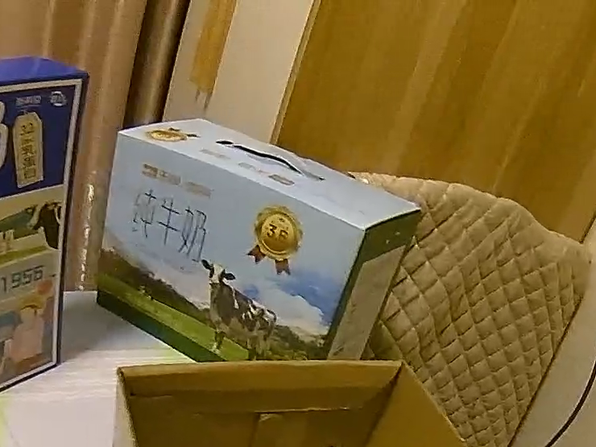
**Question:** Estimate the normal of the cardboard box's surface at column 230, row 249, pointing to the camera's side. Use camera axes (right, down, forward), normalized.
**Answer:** (-0.50, 0.15, -0.85)

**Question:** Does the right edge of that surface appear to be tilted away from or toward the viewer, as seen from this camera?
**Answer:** Toward the viewer

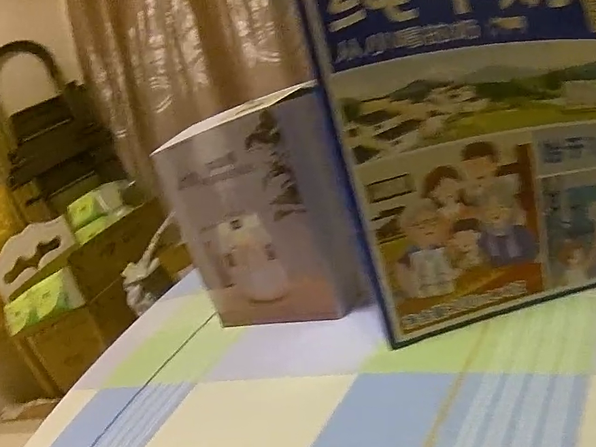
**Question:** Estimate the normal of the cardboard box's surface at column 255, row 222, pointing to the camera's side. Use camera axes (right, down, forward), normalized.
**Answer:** (-0.49, 0.37, -0.79)

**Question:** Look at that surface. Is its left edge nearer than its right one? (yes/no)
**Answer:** No

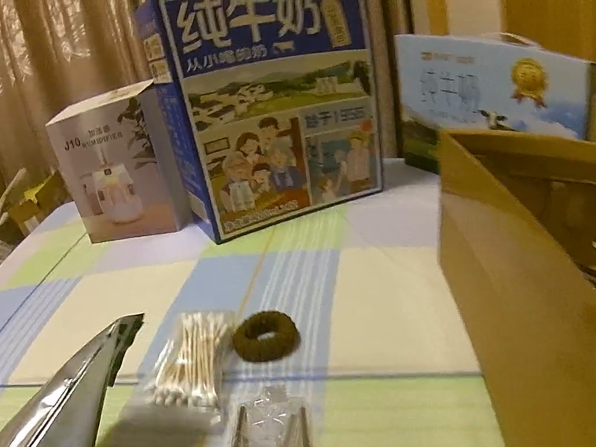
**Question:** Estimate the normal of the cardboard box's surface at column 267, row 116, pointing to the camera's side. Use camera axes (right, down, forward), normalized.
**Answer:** (0.46, 0.33, -0.82)

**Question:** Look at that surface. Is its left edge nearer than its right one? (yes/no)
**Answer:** Yes

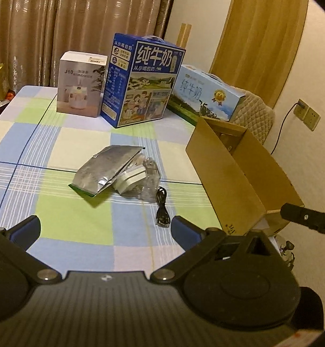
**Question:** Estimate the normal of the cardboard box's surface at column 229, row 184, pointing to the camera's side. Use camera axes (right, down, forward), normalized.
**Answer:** (-0.91, -0.03, -0.41)

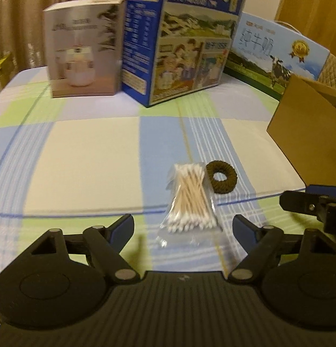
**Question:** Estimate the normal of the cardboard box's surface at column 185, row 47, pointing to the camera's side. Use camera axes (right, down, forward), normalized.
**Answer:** (0.67, 0.62, -0.41)

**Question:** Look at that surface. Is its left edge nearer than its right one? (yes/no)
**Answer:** Yes

